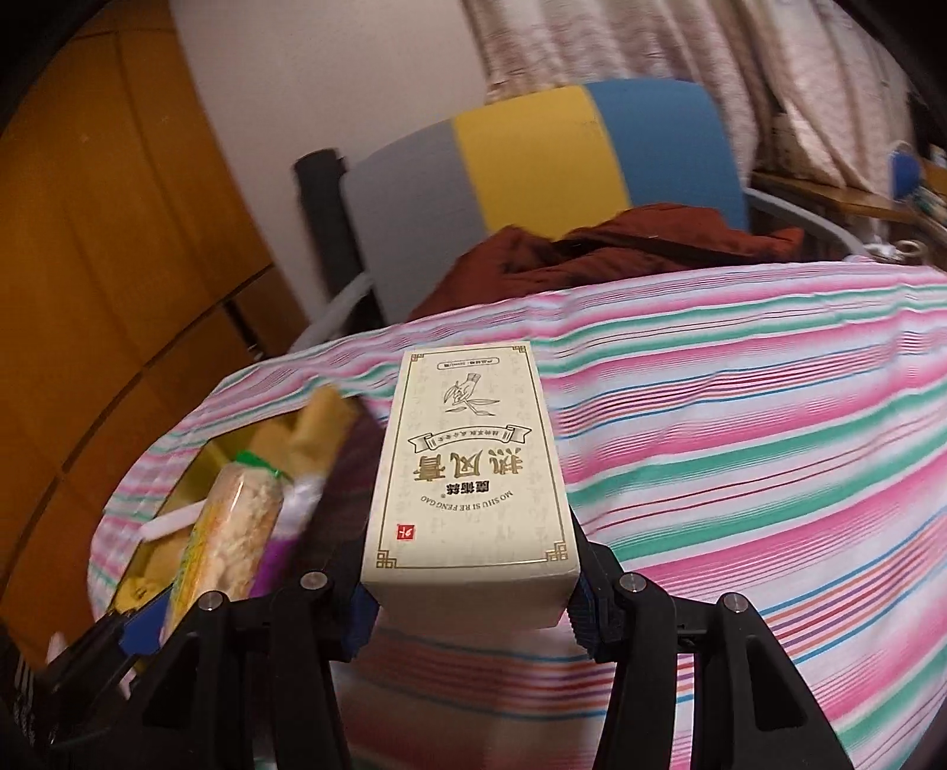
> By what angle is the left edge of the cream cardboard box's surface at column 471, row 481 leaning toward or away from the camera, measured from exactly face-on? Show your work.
Normal (right, down, forward): (-0.06, -0.76, -0.64)
Result: 5° away
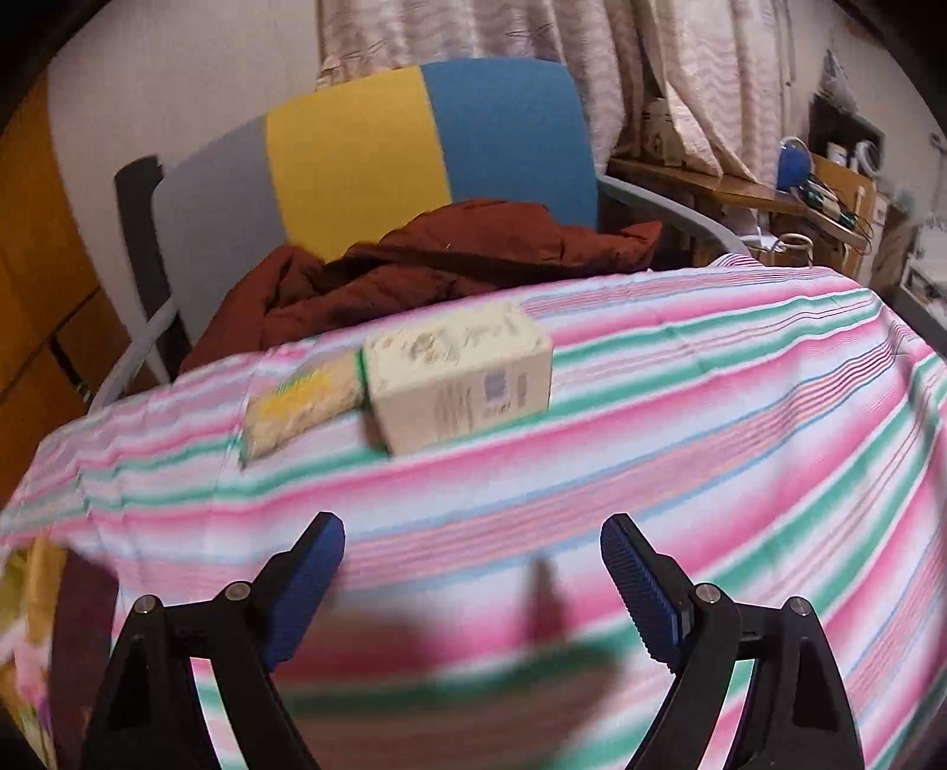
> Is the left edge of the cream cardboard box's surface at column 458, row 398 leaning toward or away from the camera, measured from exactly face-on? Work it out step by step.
Normal (right, down, forward): (0.32, 0.55, -0.77)
Result: toward
